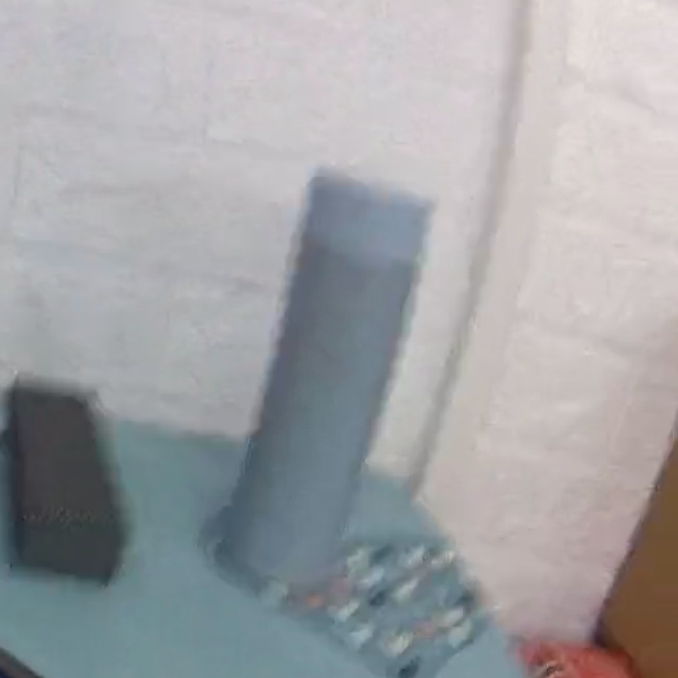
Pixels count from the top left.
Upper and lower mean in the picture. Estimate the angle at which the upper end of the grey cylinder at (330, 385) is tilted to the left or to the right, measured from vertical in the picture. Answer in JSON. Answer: {"direction": "right", "degrees": 14}
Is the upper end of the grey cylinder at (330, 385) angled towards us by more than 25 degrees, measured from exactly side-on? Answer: nope
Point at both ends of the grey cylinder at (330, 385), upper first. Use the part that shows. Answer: (371, 183) and (272, 584)
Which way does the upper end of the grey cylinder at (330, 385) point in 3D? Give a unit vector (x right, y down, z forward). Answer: (0.24, -0.94, -0.23)
